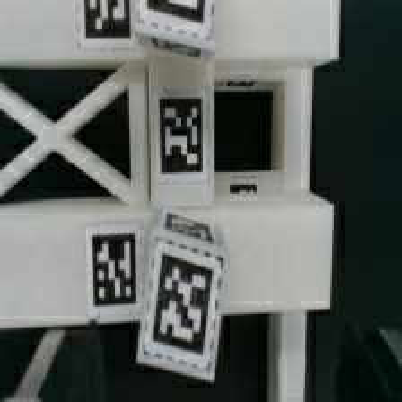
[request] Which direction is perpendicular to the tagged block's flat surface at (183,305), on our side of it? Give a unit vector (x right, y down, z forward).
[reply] [0.06, 0.08, -0.99]
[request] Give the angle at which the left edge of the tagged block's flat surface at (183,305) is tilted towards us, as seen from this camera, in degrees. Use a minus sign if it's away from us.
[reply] 0
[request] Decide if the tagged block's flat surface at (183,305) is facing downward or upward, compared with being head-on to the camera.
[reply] Downward.
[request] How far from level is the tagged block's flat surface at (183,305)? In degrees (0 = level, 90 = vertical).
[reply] 3 degrees.
